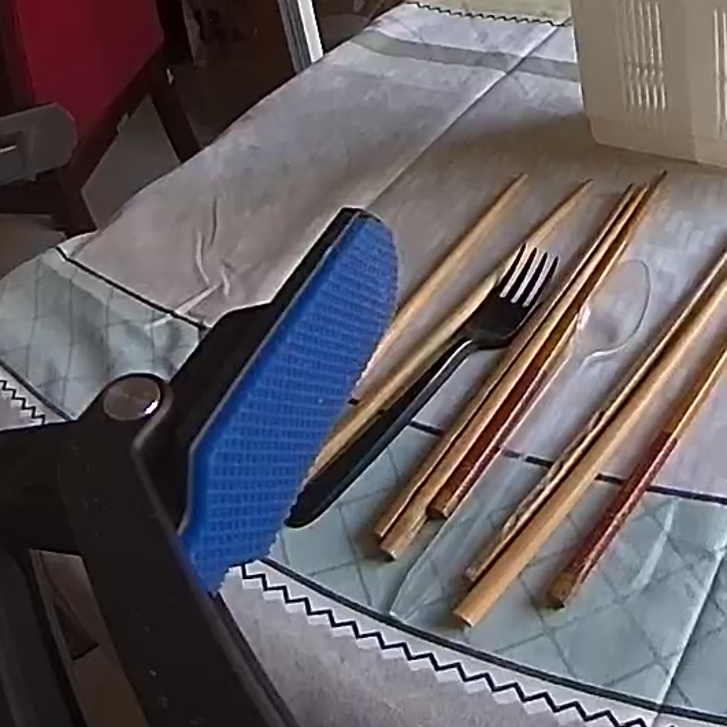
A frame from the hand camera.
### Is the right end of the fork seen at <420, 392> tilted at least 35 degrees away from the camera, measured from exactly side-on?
No.

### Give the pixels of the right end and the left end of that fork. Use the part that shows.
<554, 257> and <285, 522>

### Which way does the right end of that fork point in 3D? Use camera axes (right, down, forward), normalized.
x=0.70, y=-0.64, z=0.33

